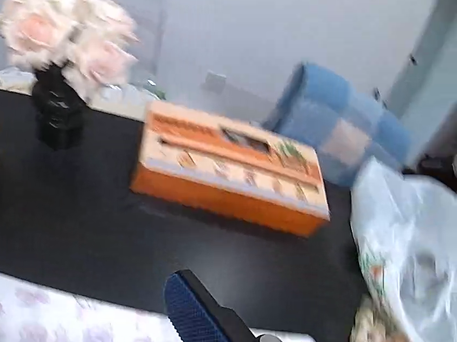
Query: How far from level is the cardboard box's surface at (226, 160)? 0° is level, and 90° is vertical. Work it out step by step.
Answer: Normal (right, down, forward): [0.43, -0.56, -0.71]
Up: [0.43, -0.58, -0.69]
Result: 1 degree
